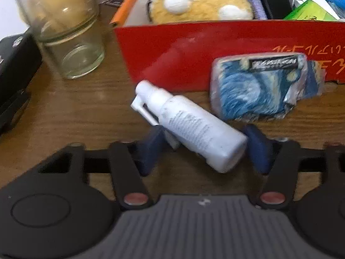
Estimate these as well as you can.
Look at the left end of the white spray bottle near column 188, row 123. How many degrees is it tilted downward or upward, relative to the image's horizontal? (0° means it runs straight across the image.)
Upward by 33°.
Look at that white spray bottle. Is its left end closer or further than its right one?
Further.
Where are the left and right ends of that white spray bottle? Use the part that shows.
column 135, row 87 and column 241, row 157
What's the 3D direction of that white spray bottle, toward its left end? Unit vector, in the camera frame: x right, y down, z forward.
x=-0.66, y=-0.48, z=0.58
